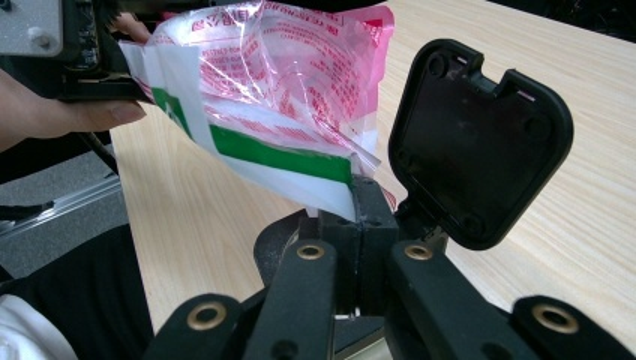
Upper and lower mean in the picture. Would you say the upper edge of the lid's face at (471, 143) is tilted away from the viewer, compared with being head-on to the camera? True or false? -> false
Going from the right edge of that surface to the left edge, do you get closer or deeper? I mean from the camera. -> deeper
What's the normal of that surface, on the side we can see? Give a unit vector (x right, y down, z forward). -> x=-0.90, y=0.23, z=-0.37
